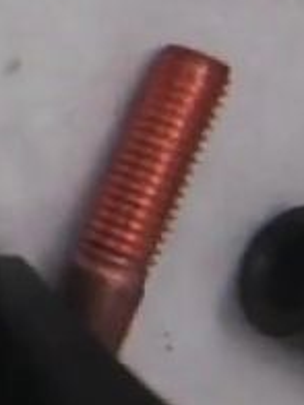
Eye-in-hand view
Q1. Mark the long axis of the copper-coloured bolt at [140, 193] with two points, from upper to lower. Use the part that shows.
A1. [191, 50] and [88, 339]

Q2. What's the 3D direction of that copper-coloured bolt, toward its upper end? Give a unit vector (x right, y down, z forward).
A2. [0.35, -0.94, -0.02]

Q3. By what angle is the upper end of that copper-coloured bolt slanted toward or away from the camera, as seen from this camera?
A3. Toward by 1 degree

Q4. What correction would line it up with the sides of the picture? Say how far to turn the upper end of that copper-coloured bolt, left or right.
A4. Turn it left by 20 degrees

